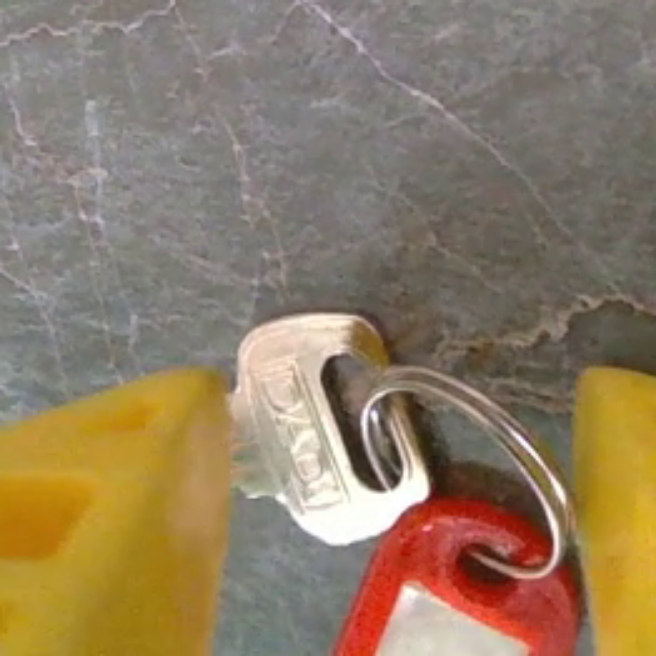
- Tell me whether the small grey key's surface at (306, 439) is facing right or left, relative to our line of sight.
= Left.
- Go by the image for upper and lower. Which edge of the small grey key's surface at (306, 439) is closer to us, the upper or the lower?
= The upper edge.
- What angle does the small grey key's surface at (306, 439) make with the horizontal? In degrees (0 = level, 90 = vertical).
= 1 degree.
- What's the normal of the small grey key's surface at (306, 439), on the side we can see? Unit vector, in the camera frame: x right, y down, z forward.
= x=-0.49, y=0.36, z=-0.80
